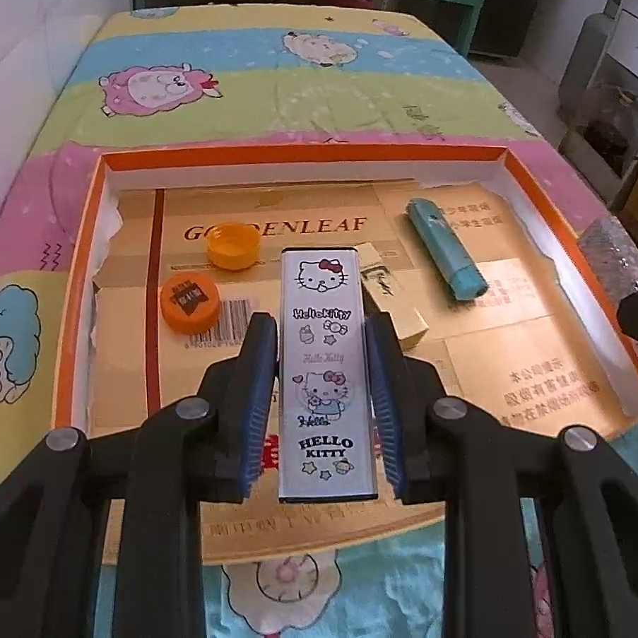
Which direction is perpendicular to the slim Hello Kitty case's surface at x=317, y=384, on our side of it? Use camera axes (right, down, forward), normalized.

(0.09, -0.38, -0.92)

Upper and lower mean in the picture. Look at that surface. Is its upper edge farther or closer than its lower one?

Farther.

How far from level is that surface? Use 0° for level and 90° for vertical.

11°.

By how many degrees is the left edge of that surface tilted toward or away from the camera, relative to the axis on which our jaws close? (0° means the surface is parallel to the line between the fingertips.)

Toward the camera by 5°.

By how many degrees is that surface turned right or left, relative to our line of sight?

Right by 5°.

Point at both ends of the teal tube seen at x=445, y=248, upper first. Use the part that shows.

x=414, y=197 and x=475, y=300

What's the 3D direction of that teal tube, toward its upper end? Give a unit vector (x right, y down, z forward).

(-0.24, -0.81, 0.54)

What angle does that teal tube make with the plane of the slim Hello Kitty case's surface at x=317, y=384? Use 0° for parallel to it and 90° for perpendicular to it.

12°.

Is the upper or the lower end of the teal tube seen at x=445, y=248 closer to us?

The lower end.

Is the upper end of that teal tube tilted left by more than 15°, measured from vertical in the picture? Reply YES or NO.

YES

